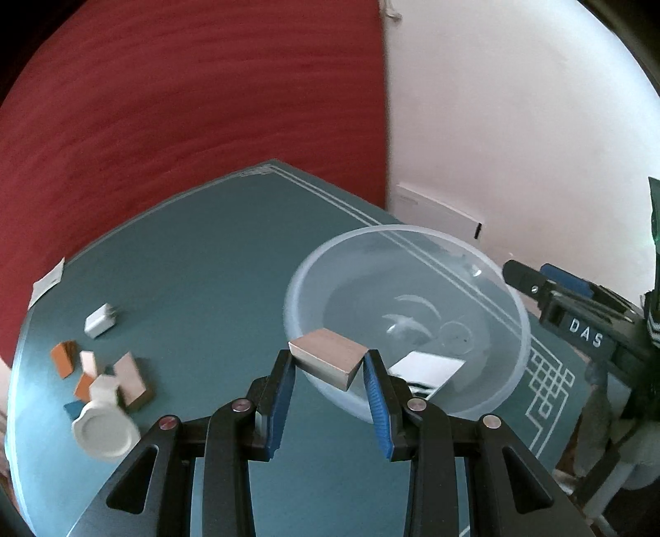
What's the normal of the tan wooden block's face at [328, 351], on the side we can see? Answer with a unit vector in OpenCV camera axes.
[0.11, -0.89, -0.44]
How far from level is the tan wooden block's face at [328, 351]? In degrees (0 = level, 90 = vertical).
18 degrees
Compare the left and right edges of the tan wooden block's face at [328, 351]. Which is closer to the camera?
The left edge
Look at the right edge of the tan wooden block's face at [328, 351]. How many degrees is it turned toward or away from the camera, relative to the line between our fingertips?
Away from the camera by 6 degrees
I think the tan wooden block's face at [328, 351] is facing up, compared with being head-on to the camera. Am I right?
Yes
